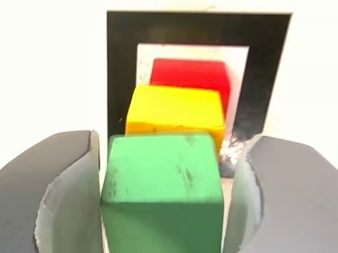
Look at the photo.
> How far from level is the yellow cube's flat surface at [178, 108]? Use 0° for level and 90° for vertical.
89°.
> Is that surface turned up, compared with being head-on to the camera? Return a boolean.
True
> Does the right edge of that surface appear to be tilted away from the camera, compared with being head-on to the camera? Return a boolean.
True
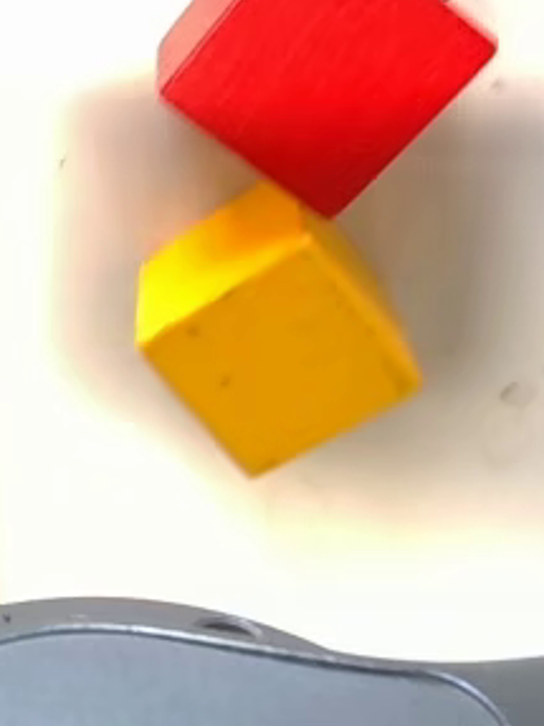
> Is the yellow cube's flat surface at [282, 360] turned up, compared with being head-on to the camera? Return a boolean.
False
